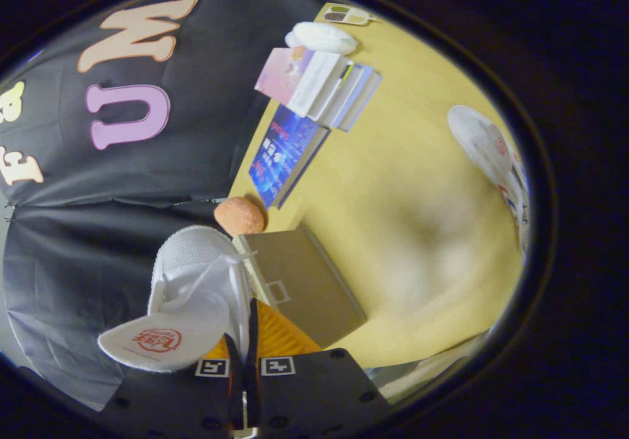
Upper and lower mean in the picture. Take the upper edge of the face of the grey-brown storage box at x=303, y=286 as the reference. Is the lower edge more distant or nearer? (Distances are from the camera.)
Nearer
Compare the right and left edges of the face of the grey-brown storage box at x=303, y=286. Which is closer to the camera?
The left edge
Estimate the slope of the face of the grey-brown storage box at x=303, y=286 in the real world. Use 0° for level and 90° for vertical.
87 degrees
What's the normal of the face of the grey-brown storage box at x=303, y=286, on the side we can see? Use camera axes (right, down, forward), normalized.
(0.53, -0.69, -0.49)
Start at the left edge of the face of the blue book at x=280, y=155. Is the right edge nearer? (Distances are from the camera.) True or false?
True
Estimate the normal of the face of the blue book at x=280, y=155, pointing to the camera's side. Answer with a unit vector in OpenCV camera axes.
(-0.71, 0.02, -0.70)
